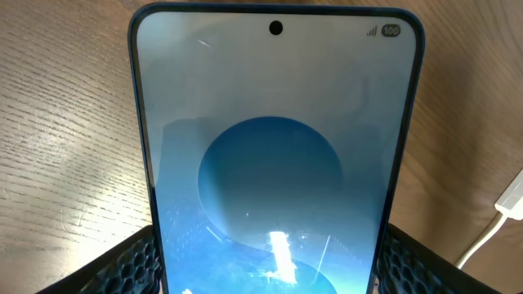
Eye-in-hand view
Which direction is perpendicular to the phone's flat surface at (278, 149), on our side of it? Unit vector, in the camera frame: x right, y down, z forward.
x=-0.03, y=0.32, z=-0.95
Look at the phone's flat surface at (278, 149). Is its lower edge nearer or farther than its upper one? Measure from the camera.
farther
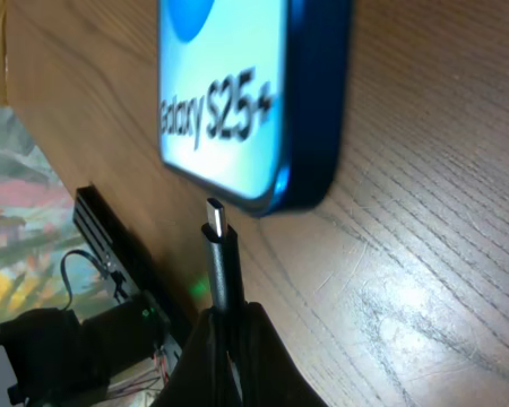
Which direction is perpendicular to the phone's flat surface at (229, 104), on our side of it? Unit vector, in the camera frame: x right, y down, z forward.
x=-0.90, y=0.03, z=-0.43
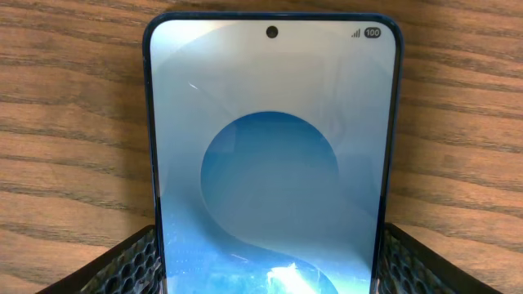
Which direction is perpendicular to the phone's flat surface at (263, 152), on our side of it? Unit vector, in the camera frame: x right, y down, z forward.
x=-0.04, y=0.20, z=-0.98
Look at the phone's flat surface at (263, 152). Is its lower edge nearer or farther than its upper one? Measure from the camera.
farther
